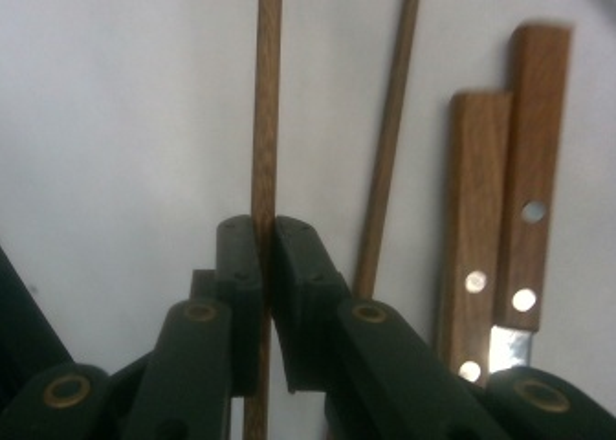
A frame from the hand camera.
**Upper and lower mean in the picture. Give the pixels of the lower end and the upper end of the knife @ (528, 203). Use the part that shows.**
(512, 374) and (545, 20)

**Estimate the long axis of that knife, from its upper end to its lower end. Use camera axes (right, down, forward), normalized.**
[-0.12, 0.99, -0.08]

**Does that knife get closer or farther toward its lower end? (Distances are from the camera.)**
Closer

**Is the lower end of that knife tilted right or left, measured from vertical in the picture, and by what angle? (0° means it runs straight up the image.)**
5 deg left

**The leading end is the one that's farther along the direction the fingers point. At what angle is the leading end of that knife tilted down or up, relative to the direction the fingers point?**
69 deg up

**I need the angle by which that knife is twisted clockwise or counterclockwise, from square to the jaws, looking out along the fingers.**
8 deg clockwise

